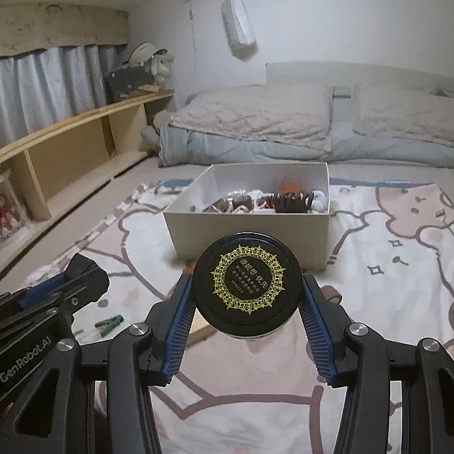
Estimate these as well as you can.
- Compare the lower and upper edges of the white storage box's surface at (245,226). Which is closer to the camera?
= Upper.
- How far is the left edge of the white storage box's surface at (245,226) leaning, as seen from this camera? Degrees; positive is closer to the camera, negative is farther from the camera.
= -18
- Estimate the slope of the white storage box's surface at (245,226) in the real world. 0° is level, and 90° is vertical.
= 90°.
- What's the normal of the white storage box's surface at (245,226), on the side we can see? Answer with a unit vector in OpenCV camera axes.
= [-0.31, 0.55, -0.78]
